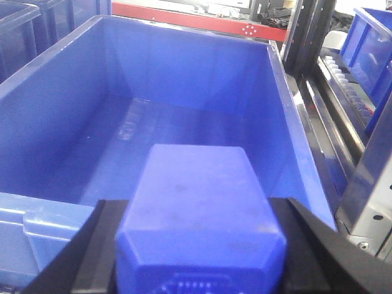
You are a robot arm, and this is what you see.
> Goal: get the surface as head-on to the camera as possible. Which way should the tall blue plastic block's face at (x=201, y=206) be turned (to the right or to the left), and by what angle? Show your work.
Normal (right, down, forward): x=0.04, y=-0.92, z=-0.40
Result: turn it to the left by 5 degrees
